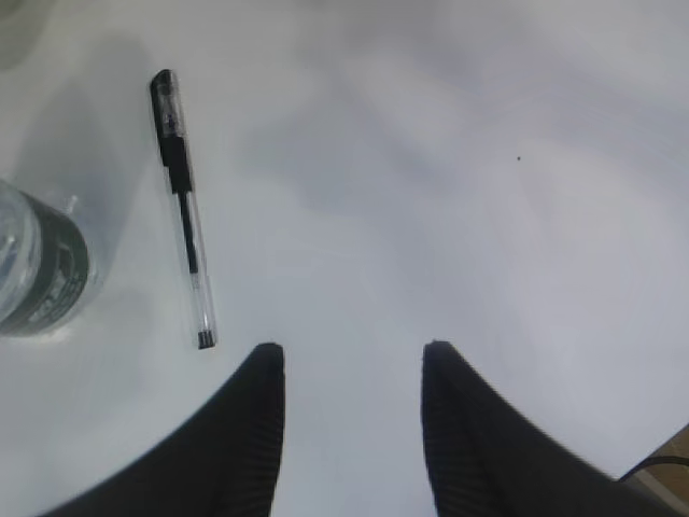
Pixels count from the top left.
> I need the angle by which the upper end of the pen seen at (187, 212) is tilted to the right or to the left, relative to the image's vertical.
11° left
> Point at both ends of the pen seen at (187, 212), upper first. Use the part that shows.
(159, 70) and (212, 346)
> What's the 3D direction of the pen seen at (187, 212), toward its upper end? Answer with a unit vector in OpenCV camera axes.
[-0.20, -0.98, 0.03]
